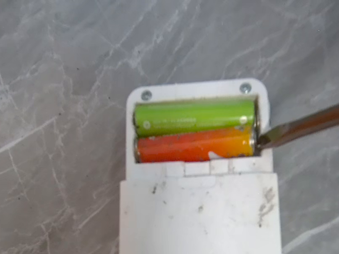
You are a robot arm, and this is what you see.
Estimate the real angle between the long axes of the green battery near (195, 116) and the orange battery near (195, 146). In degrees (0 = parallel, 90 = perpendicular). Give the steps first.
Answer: Ends: left (134, 123); right (256, 110)
Axis, right to left (right, down, forward): [-0.98, 0.11, 0.15]
Other ends: right (254, 140); left (135, 152)
Other axis, left to right: [0.98, -0.11, -0.19]
Result: 2°
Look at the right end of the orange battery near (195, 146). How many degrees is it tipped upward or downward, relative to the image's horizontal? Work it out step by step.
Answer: Ends: right (254, 140); left (135, 152)
Result: upward by 6°
